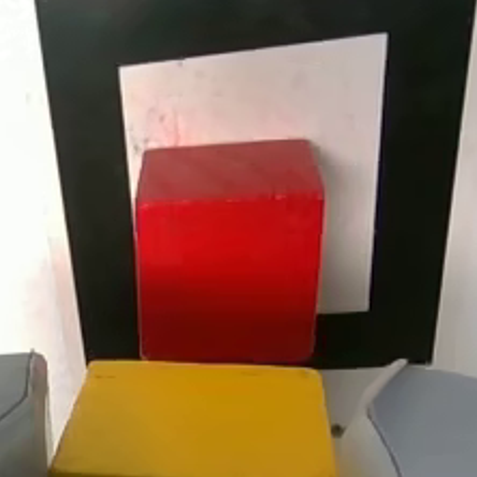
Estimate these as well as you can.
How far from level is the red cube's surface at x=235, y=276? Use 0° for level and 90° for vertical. 2 deg
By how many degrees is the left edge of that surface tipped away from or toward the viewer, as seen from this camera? 2 deg toward
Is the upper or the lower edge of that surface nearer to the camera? Upper
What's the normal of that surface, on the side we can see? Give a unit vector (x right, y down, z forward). [0.04, 0.35, -0.94]
